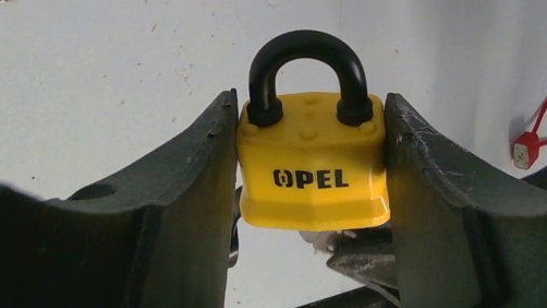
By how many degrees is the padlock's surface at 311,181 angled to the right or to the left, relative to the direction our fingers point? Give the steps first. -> Normal (right, down, forward): [-0.10, 0.52, -0.85]
Fingers: [0.06, -0.89, 0.46]
Result: To the left by 1 degree.
